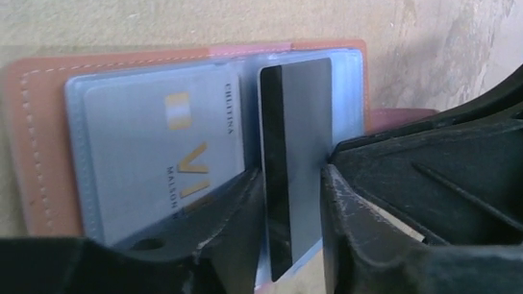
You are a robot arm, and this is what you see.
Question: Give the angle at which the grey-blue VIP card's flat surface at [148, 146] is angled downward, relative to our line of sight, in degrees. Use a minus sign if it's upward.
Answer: 11

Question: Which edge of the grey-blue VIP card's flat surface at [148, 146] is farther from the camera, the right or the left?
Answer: The right edge

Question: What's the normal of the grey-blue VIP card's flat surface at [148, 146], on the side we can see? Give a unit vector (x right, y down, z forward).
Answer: [0.70, 0.16, -0.70]

